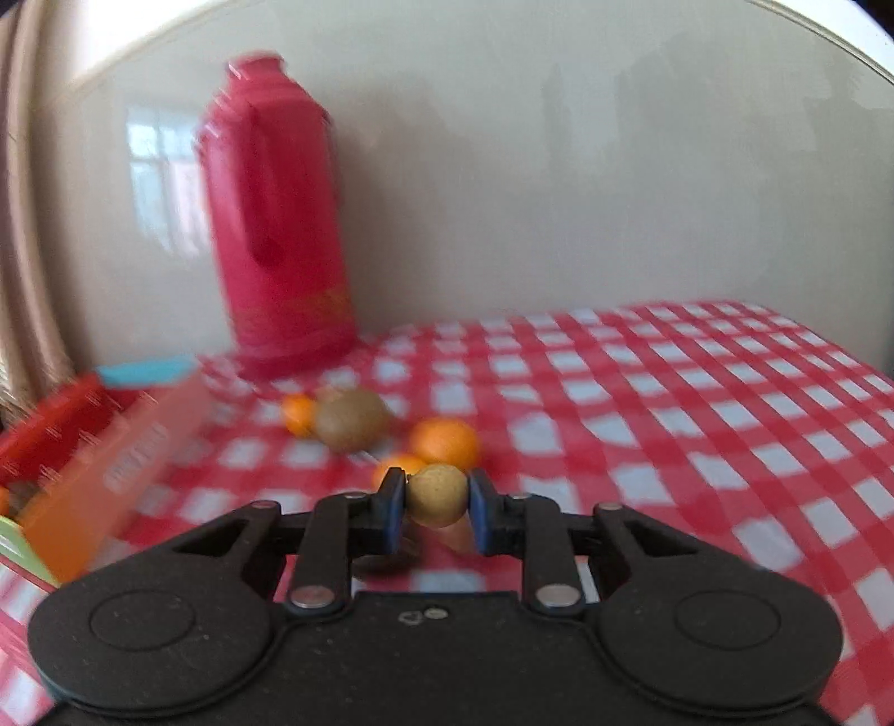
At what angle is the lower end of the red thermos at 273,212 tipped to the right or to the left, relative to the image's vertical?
6 degrees right.
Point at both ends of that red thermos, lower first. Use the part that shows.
298,374 and 265,51
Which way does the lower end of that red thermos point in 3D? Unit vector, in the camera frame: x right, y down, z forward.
x=0.05, y=0.92, z=0.38
